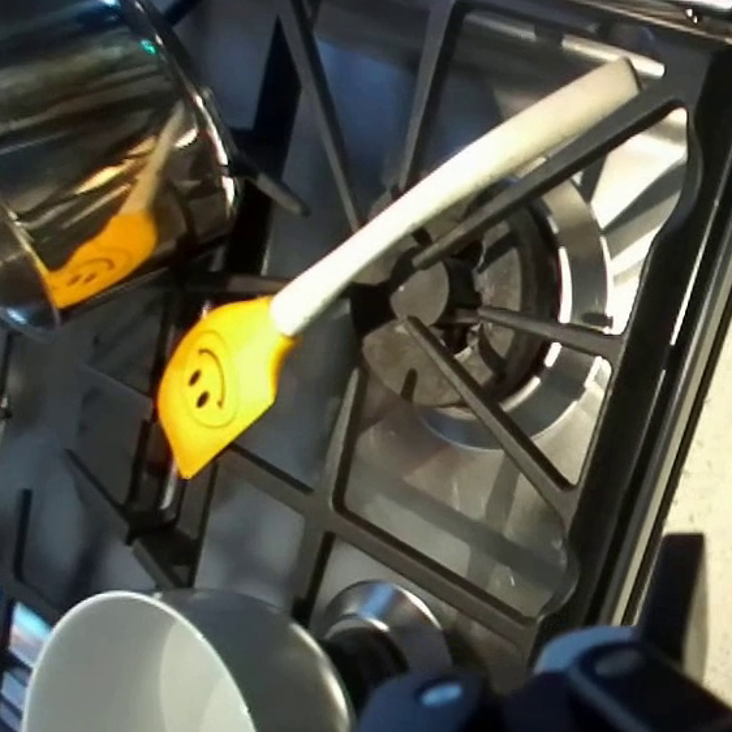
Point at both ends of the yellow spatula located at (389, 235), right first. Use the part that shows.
(624, 56) and (131, 431)
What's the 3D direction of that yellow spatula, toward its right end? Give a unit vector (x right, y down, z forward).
[0.63, -0.49, -0.60]
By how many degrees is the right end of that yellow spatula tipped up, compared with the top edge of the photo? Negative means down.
37
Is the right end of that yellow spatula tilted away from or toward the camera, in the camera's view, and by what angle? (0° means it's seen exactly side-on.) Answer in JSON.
{"direction": "toward", "degrees": 34}
